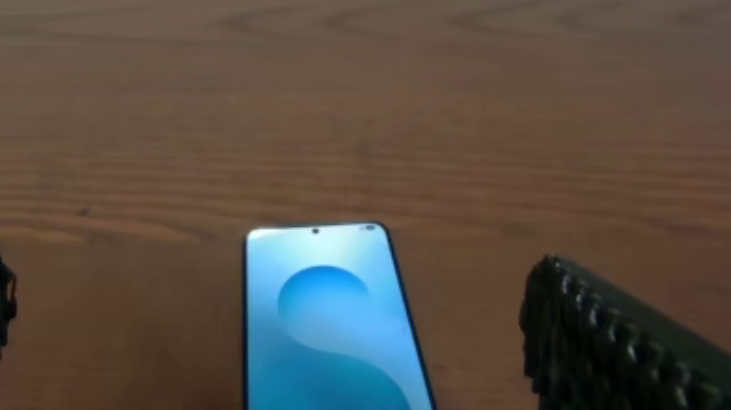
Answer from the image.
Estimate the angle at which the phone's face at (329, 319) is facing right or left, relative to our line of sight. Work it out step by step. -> Normal (right, down, forward): [0.07, -0.72, -0.69]
Result: 3 degrees right
